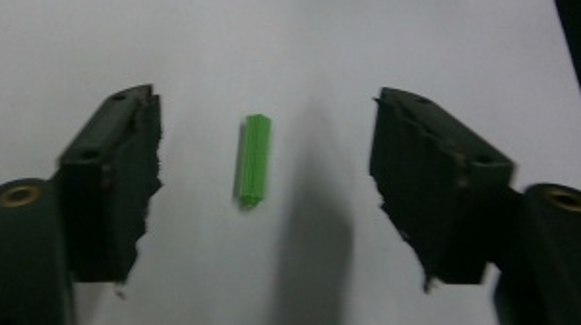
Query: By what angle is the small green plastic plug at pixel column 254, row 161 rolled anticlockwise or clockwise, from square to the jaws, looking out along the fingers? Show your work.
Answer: Ends: upper column 258, row 114; lower column 250, row 208
Axis, lower to upper (right, down, forward): [0.06, -0.95, 0.29]
Fingers: [-0.14, -0.43, 0.89]
Result: 8° clockwise
